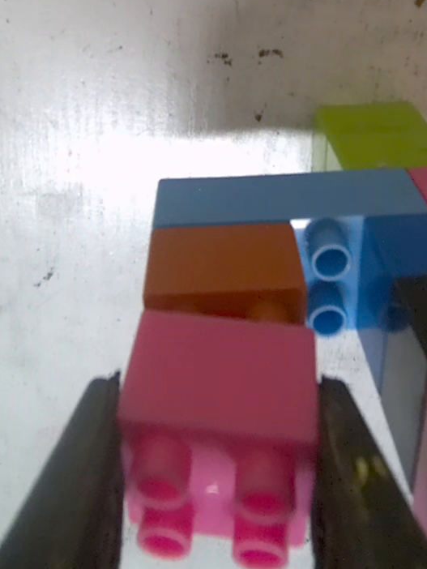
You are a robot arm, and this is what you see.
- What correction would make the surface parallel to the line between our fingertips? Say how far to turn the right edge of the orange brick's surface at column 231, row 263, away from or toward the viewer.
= turn it away from the viewer by 4 degrees
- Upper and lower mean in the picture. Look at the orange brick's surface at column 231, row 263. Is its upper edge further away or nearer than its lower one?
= further away
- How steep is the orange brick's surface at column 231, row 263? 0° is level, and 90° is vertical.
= 86 degrees
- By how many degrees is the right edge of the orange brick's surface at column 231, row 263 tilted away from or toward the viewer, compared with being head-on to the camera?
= toward by 5 degrees
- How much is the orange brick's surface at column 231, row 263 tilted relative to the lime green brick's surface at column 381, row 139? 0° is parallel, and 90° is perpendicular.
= 4 degrees
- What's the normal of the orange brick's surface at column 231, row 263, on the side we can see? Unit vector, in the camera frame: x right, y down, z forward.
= (-0.08, -0.70, -0.71)
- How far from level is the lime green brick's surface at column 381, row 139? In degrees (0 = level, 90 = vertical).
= 82 degrees
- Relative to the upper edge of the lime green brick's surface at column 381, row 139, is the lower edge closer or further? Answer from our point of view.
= closer
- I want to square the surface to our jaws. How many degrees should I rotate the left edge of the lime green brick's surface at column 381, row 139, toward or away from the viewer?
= turn it toward the viewer by 1 degree
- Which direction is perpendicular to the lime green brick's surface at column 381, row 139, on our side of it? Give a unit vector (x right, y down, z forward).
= (-0.03, -0.66, -0.75)
